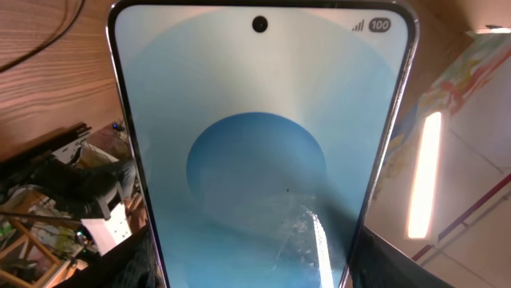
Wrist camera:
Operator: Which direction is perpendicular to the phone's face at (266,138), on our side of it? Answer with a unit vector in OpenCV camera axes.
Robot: x=-0.04, y=0.40, z=-0.92
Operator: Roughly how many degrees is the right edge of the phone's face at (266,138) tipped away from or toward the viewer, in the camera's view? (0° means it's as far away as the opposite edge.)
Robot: 0°.
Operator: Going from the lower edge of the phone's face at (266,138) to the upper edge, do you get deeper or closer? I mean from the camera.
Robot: Closer.
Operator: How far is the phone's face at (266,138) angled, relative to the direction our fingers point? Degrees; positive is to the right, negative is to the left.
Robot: -2
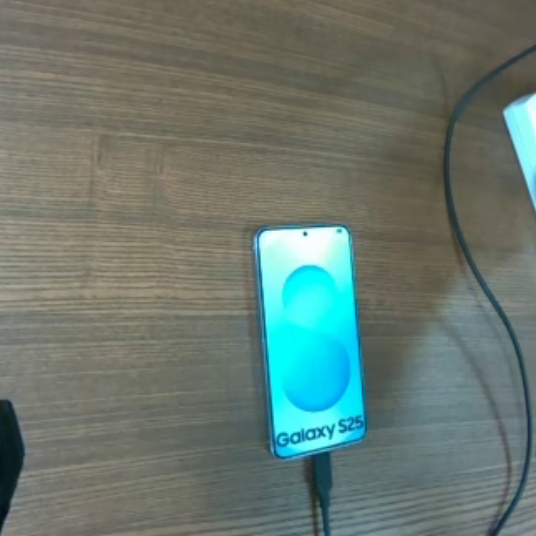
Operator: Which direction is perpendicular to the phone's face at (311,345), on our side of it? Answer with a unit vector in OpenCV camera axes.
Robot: x=0.37, y=-0.04, z=-0.93
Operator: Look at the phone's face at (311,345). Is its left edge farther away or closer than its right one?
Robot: Closer.
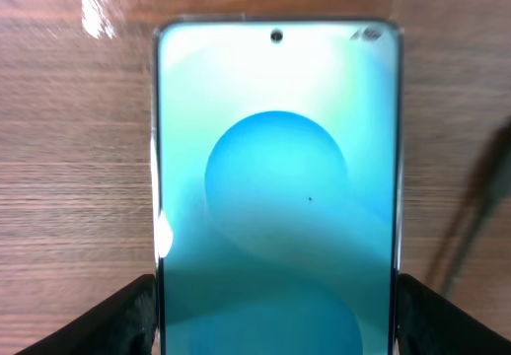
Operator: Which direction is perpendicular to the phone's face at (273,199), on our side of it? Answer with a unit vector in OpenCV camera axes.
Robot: x=-0.04, y=0.15, z=-0.99
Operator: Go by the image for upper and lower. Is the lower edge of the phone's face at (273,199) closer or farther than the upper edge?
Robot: Farther.
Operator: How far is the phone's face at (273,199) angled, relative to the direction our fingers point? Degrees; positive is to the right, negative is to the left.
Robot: 2
